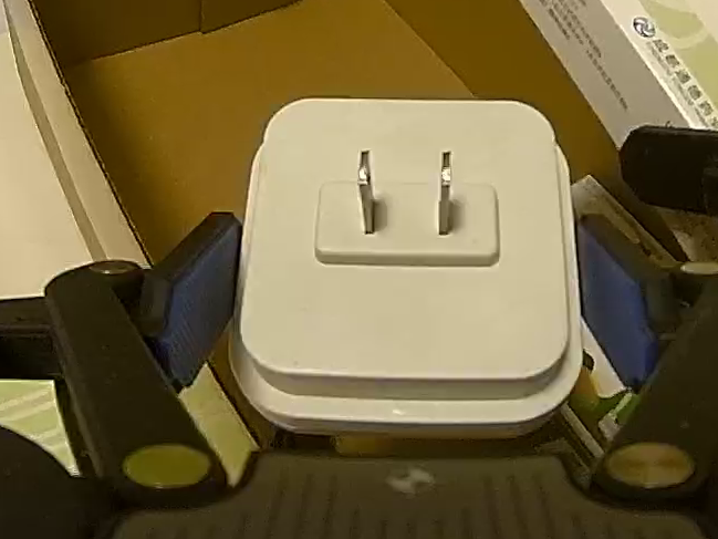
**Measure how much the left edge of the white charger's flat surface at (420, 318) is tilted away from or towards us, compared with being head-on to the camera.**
2° away from us

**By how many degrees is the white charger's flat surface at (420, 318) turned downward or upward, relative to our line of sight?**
25° upward

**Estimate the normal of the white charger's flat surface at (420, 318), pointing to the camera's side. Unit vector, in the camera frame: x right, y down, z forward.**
(-0.09, -0.48, -0.87)

